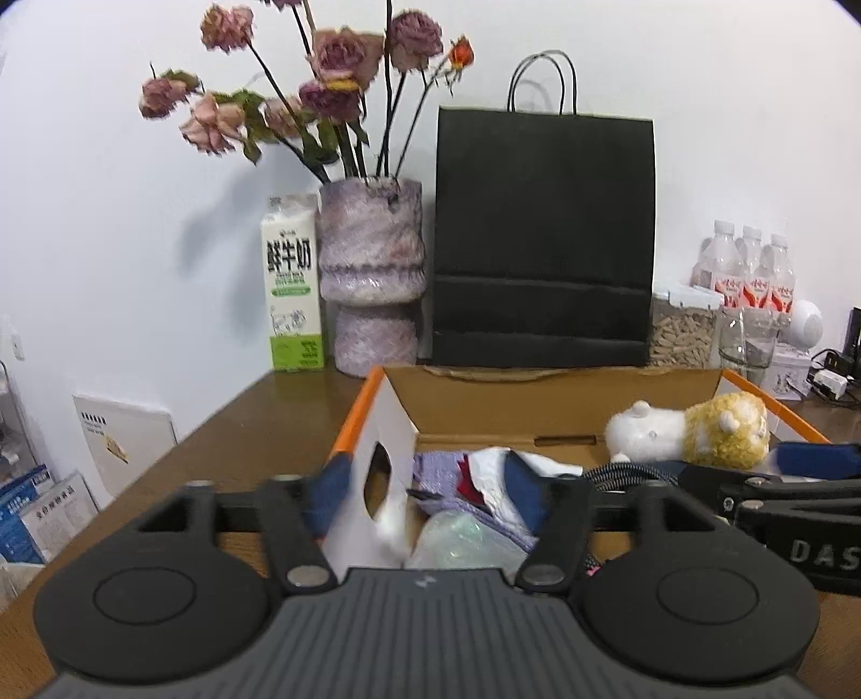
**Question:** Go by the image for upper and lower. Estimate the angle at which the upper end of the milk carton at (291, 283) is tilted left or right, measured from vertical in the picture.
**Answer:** 4° left

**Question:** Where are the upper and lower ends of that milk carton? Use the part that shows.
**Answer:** (287, 194) and (300, 371)

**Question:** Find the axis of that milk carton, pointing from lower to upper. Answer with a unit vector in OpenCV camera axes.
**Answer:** (-0.01, -0.96, -0.28)

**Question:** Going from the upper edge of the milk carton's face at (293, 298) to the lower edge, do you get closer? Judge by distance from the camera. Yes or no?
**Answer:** no

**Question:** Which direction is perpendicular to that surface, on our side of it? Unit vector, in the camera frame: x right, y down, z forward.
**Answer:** (0.12, 0.28, -0.95)

